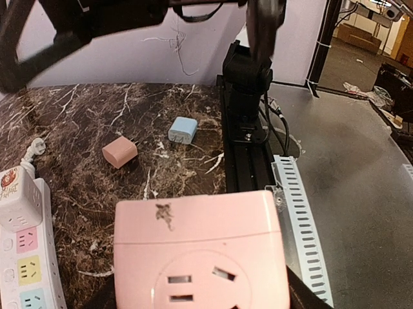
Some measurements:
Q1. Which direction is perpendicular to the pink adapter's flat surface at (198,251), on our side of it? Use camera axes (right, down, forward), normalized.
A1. (0.03, -0.48, -0.87)

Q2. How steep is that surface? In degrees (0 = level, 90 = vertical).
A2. 17°

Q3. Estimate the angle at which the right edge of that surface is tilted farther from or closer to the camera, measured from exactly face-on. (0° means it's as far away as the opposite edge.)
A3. 0°

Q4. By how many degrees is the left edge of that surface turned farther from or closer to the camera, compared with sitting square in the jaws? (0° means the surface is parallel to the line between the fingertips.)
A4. closer to the camera by 2°

